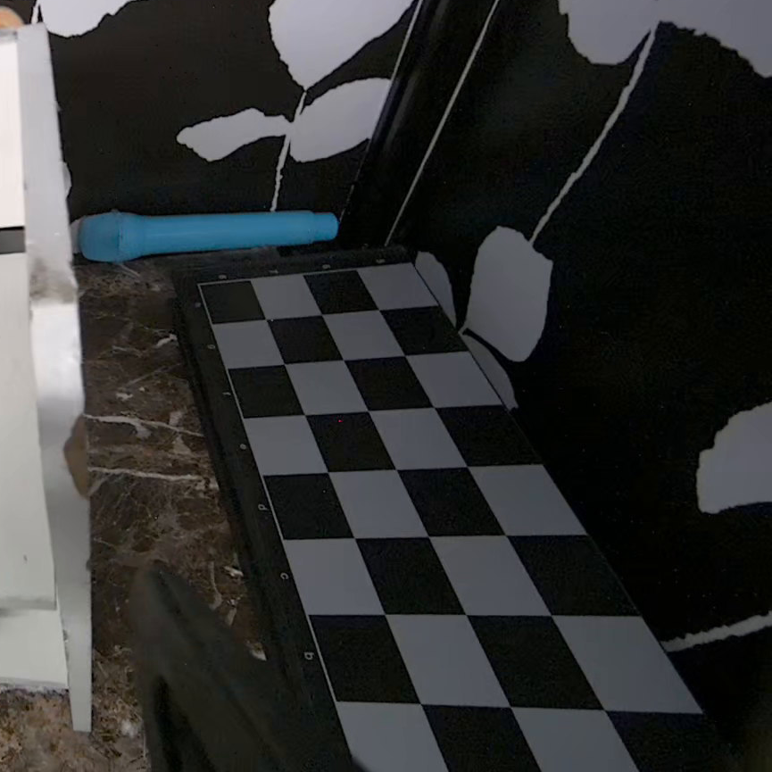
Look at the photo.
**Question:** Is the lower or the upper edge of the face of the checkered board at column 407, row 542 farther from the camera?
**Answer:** upper

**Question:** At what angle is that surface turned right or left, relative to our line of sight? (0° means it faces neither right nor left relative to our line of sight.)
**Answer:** 21° right

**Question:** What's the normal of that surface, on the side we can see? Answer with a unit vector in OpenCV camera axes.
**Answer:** [0.29, -0.53, -0.79]

